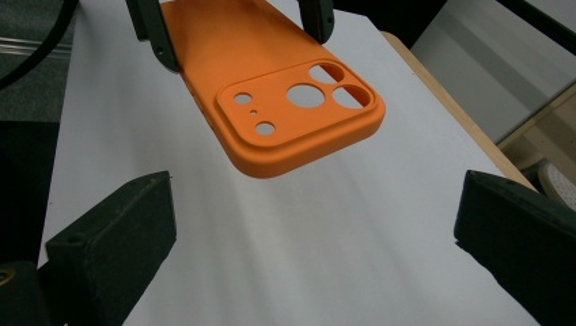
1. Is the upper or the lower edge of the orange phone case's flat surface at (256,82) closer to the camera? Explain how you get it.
Normal (right, down, forward): [0.05, -0.64, -0.76]
Result: the lower edge
